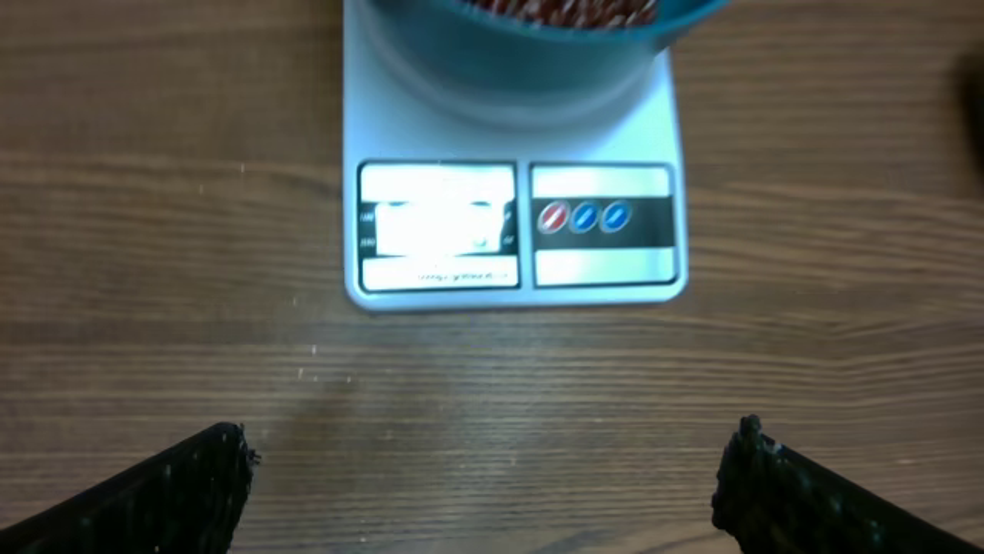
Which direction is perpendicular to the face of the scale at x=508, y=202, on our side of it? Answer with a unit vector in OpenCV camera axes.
x=0.14, y=-0.08, z=-0.99
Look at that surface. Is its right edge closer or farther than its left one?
farther
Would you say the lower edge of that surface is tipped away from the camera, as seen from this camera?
no
